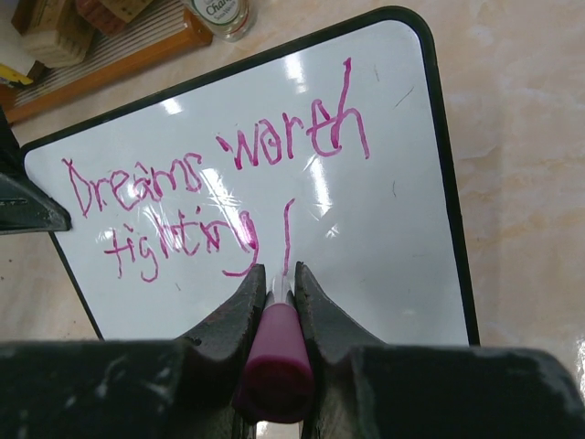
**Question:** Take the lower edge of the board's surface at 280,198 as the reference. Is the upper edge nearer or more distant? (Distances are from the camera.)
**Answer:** Nearer

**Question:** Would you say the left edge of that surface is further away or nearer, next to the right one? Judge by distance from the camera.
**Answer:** Further away

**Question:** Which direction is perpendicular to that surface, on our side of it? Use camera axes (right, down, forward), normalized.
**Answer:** x=-0.34, y=0.32, z=-0.88

